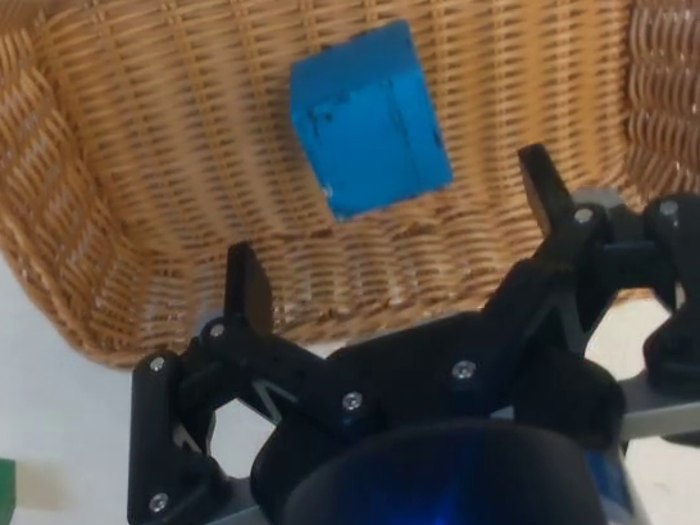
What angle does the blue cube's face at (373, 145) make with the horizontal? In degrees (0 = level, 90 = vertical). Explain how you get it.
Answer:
Normal (right, down, forward): [0.01, 0.60, -0.80]
Up: [0.03, 0.59, -0.81]
Result: 2 deg.
